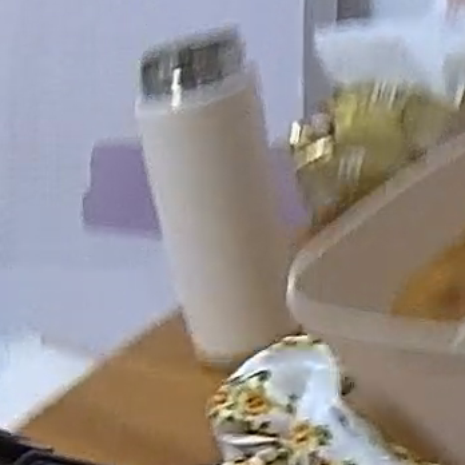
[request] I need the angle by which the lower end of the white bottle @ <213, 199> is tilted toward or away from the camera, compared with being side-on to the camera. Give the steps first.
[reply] Ends: lower <249, 359>; upper <188, 37>
Axis, upper to lower (right, down, forward): x=0.22, y=0.93, z=0.30
Result: 16° away.
